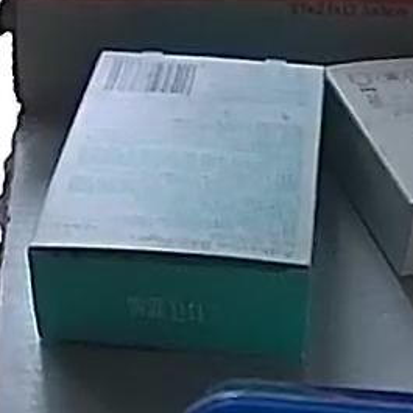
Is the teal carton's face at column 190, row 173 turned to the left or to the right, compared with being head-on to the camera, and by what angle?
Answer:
0°.
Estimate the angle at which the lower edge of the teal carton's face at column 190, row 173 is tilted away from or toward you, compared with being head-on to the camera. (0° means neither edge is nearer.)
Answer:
55° toward me.
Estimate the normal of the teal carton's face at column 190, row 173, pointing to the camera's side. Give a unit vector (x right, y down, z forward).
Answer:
(0.01, -0.81, -0.59)
